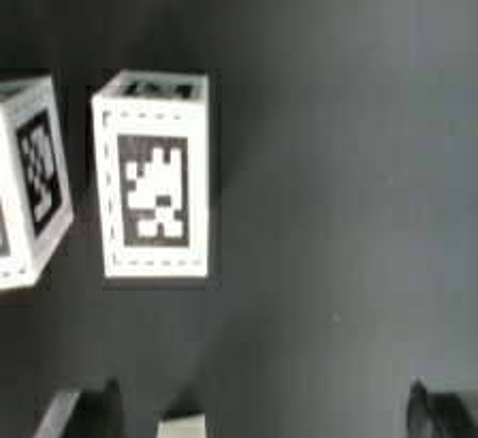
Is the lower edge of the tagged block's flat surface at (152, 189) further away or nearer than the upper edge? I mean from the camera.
further away

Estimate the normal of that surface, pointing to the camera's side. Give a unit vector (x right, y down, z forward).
x=0.07, y=0.34, z=-0.94

